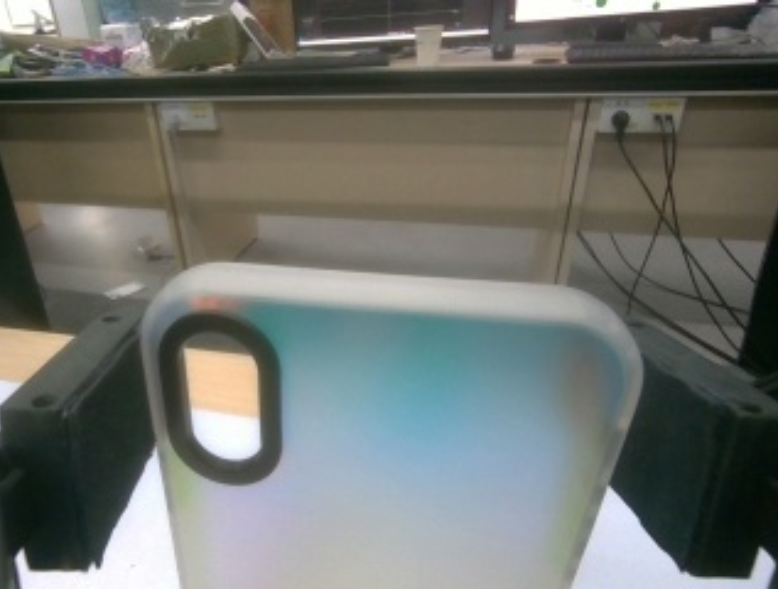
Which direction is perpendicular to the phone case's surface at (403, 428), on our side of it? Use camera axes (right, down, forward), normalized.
x=0.03, y=0.38, z=-0.92
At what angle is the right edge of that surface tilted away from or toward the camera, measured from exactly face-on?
away by 3°
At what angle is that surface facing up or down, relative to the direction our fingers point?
down by 5°
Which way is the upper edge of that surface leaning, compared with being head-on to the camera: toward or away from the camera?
toward
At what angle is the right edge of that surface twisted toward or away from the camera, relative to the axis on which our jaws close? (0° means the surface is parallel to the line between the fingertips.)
toward by 6°
